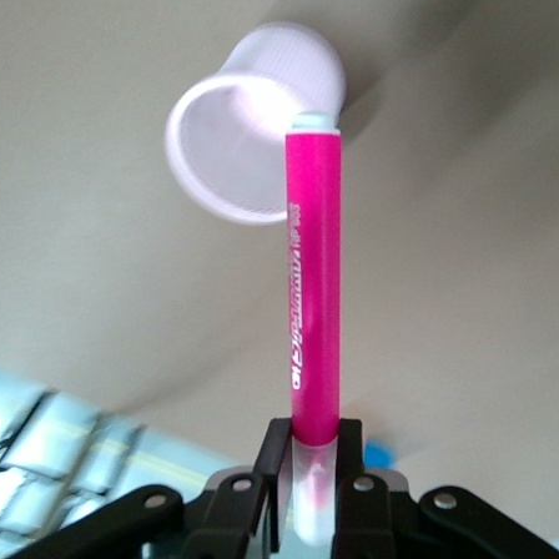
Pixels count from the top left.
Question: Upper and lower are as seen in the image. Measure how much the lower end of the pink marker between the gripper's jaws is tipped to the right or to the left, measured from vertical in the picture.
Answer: 0 degrees.

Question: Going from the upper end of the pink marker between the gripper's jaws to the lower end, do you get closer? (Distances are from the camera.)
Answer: No.

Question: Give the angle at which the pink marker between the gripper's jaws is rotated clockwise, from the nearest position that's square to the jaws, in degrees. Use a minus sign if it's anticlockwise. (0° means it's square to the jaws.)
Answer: 2

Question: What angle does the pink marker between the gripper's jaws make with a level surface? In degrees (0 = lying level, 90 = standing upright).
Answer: 24 degrees.

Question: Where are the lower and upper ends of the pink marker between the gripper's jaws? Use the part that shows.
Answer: (314, 543) and (312, 112)

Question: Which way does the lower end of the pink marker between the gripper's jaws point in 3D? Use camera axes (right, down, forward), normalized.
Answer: (0.03, 0.94, 0.35)

